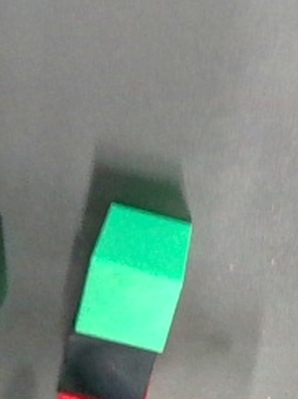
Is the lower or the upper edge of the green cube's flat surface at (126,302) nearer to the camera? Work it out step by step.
Normal (right, down, forward): (-0.19, 0.40, -0.90)
Result: Upper.
